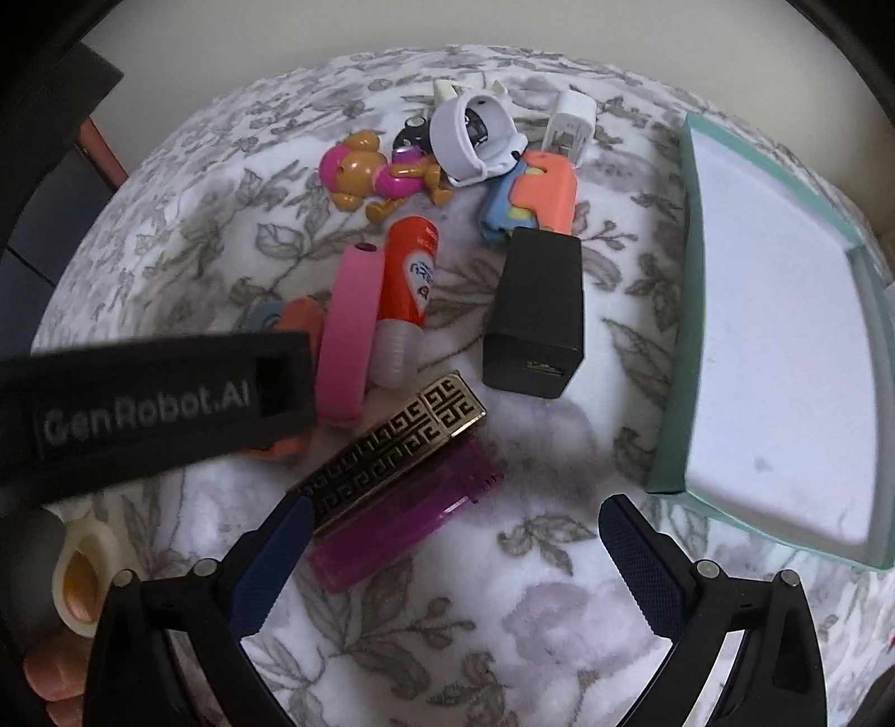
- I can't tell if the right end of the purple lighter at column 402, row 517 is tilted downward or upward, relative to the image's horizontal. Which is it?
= upward
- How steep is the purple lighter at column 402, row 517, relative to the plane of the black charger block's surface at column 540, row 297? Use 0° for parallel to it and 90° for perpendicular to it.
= 7 degrees
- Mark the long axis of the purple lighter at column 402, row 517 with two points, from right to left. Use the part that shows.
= column 485, row 451 and column 317, row 580
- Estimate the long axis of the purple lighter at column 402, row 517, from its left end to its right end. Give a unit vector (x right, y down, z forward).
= (0.77, -0.62, 0.13)
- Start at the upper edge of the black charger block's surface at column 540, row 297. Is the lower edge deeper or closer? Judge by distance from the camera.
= closer
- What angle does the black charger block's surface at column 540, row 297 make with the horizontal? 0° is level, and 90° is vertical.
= 5 degrees
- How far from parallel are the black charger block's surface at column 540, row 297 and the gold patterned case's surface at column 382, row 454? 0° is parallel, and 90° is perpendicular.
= 6 degrees
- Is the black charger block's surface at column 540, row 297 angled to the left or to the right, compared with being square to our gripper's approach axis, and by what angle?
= 3 degrees to the left
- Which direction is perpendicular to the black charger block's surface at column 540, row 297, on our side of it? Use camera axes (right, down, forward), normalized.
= (-0.05, -0.44, -0.90)
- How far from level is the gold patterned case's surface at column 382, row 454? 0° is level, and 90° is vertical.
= 1 degree
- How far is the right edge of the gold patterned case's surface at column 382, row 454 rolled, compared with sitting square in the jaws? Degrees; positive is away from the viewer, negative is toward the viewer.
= -7
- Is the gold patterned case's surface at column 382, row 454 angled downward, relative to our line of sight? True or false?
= false
